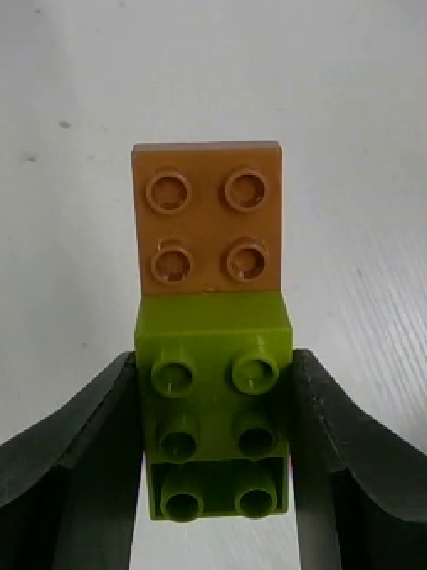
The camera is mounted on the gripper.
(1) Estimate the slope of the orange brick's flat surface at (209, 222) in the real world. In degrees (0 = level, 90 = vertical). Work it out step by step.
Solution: Normal (right, down, forward): (0.01, 0.30, -0.95)
Up: (-0.04, -0.11, -0.99)
Result: 24°.
